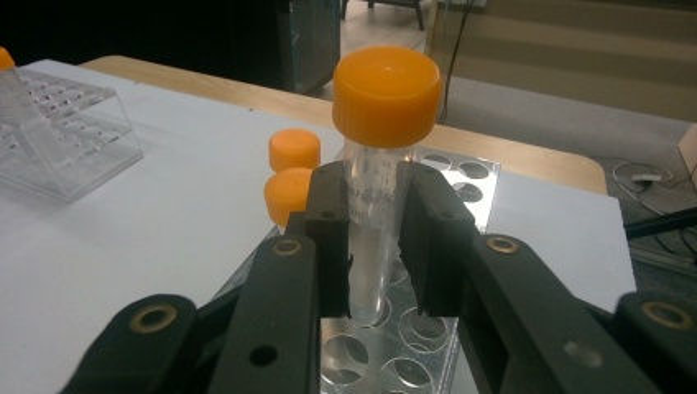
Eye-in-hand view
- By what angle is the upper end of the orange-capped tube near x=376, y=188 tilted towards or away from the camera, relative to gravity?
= 10 degrees towards the camera.
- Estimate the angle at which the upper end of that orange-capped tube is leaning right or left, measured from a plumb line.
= 0 degrees.
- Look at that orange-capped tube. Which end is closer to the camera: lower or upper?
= The upper end.
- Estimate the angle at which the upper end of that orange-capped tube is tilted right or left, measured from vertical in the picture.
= 5 degrees right.
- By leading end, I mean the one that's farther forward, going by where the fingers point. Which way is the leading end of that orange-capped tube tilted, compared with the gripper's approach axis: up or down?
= Down.
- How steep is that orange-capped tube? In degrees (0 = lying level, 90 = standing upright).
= 80 degrees.
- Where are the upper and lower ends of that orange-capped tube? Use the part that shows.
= x=389, y=47 and x=363, y=326
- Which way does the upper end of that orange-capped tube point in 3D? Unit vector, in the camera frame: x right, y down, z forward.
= (0.00, -0.65, -0.76)
